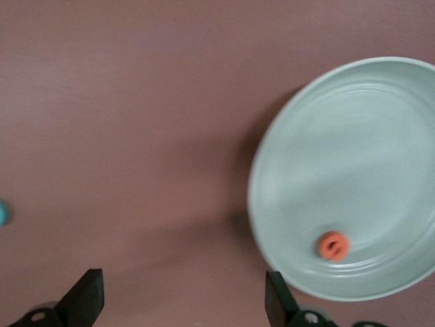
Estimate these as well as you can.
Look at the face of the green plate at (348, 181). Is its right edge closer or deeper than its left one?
Deeper

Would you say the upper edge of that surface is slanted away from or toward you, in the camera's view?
Toward

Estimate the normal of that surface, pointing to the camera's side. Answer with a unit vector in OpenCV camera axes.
[0.13, 0.16, -0.98]

